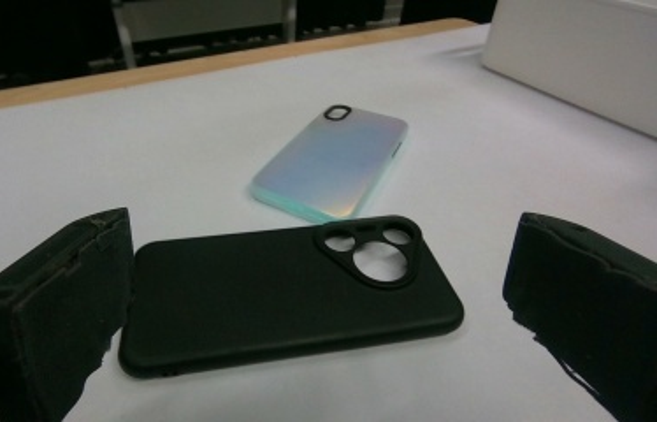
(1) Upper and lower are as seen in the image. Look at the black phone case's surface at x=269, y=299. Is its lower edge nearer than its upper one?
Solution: Yes
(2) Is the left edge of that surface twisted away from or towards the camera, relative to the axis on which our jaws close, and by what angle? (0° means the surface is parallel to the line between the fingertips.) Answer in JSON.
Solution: {"direction": "towards", "degrees": 2}
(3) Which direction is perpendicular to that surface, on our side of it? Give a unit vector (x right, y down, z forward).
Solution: x=0.10, y=-0.74, z=-0.67
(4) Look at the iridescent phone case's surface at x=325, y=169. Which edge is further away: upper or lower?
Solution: Upper
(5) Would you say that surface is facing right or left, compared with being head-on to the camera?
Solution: Right
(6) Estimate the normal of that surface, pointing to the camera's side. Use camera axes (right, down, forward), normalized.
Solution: x=0.13, y=-0.71, z=-0.69
